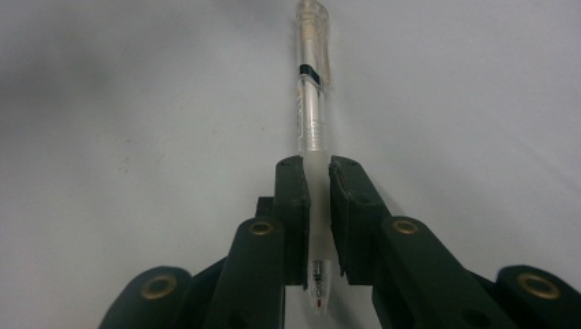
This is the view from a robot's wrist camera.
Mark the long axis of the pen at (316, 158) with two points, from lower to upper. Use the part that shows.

(323, 314) and (308, 0)

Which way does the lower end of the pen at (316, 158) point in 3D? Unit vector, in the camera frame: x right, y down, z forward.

[0.01, 0.93, -0.36]

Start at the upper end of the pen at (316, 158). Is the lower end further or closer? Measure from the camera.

Closer.

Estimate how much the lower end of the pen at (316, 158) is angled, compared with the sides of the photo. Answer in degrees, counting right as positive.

3

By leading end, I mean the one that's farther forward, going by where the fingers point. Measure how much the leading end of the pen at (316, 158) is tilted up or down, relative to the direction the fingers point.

51° up.

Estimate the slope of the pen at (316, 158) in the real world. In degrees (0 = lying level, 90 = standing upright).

2°.

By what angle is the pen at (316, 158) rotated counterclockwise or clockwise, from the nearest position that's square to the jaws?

1° counterclockwise.

